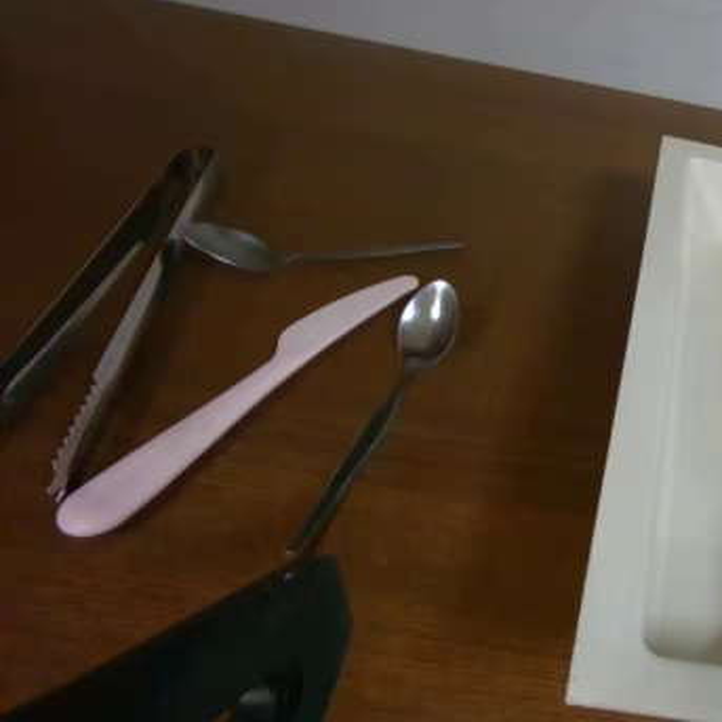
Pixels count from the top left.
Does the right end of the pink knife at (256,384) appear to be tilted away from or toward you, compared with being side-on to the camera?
away
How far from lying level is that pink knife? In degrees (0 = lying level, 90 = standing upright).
1°
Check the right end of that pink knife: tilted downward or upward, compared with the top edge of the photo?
up
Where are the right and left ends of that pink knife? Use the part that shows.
(404,265) and (67,534)
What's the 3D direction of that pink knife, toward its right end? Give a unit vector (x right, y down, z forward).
(0.60, -0.59, 0.54)
